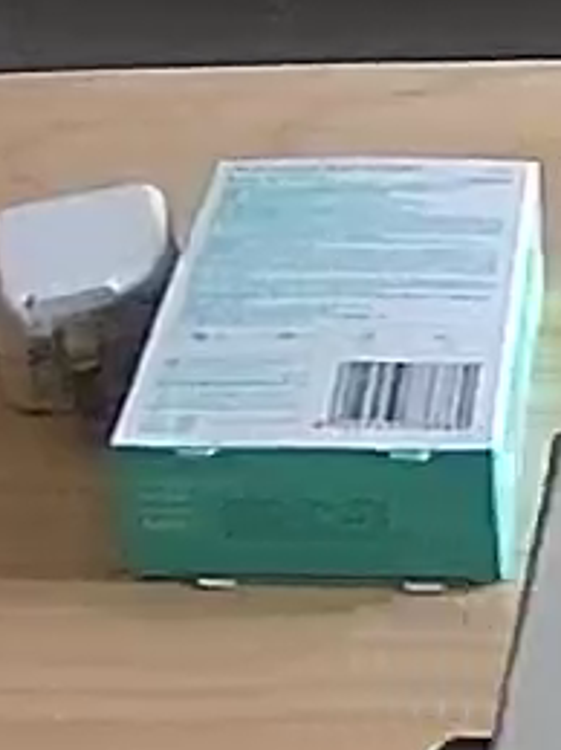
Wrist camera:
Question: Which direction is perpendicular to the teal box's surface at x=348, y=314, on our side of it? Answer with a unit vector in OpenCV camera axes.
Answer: [-0.11, -0.81, -0.57]

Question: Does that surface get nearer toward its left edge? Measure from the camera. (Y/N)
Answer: N

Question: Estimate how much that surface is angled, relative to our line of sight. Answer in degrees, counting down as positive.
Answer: -56

